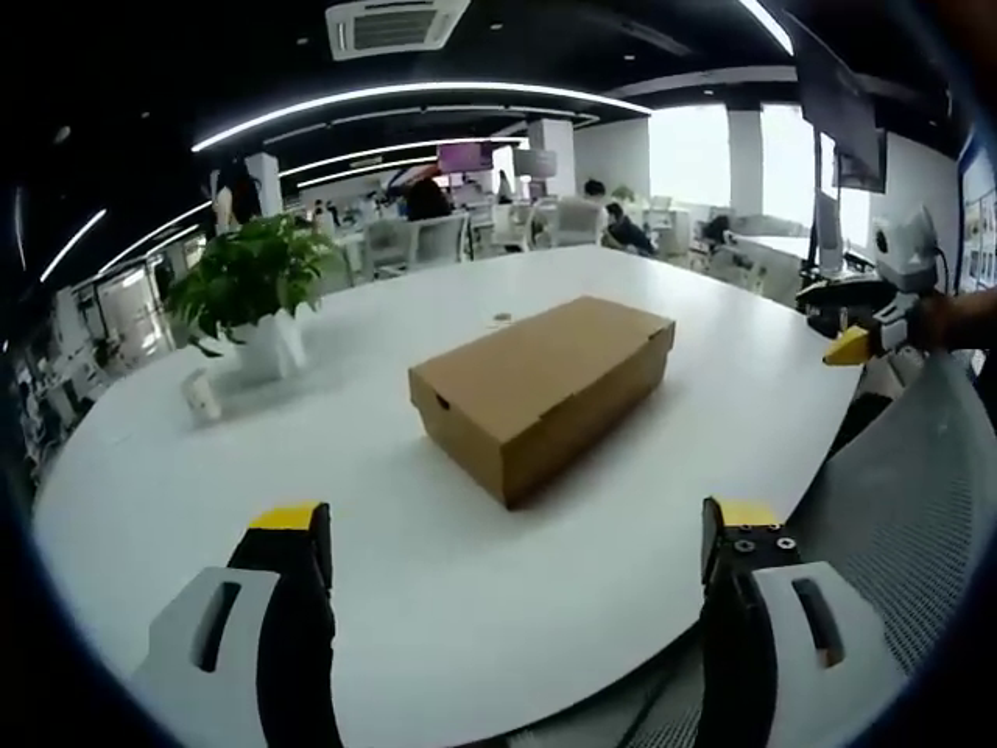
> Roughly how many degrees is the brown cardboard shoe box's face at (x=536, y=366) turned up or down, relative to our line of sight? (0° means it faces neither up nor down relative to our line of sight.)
up by 58°
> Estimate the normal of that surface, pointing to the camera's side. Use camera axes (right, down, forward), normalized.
(-0.09, -0.84, -0.53)
